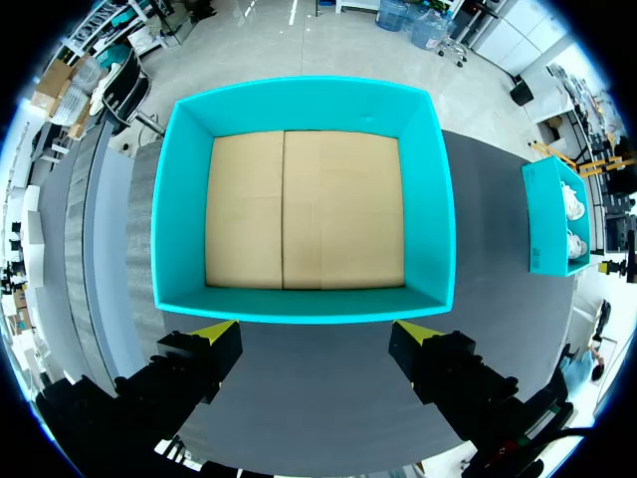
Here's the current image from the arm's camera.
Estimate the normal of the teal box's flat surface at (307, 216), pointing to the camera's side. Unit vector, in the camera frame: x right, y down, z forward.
[0.03, -0.03, -1.00]

